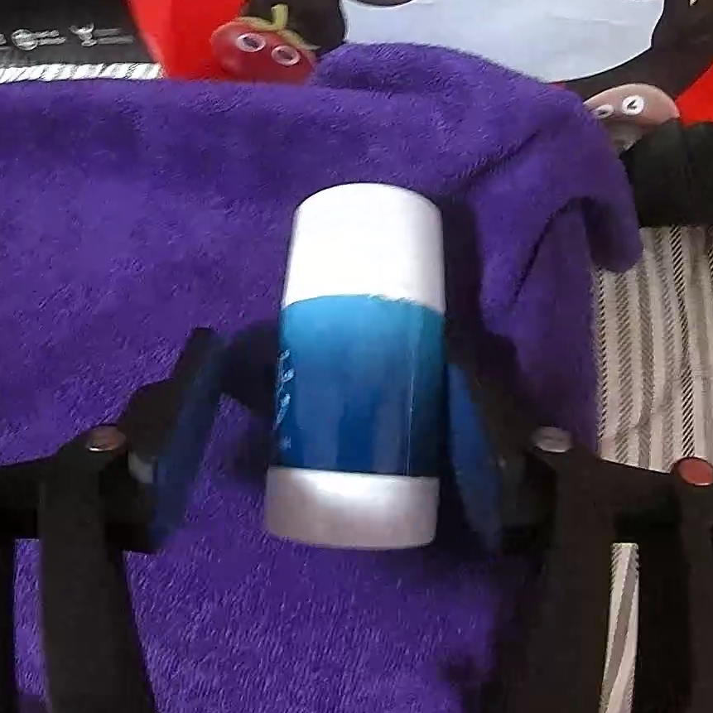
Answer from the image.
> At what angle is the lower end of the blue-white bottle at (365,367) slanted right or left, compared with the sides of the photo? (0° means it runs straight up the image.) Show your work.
Ends: lower (353,548); upper (372,183)
Result: Left by 3°.
